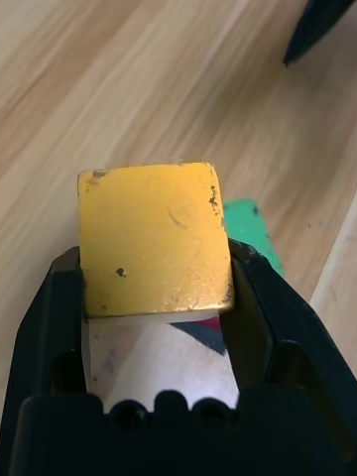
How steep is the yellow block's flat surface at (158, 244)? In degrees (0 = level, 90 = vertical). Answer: 6 degrees
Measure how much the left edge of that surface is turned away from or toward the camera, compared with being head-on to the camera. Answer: 5 degrees toward
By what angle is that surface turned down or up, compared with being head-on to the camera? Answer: 13 degrees up
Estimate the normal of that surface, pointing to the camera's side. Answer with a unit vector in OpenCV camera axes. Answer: (0.13, -0.25, -0.96)
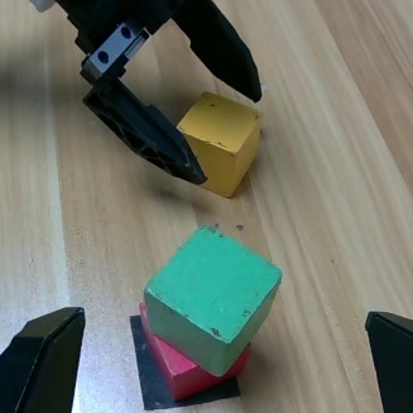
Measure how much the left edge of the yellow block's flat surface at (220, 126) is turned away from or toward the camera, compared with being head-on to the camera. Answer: 4 degrees toward
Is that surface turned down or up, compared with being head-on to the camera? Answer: up
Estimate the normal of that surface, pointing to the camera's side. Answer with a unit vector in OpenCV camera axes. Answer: (0.03, -0.62, -0.78)
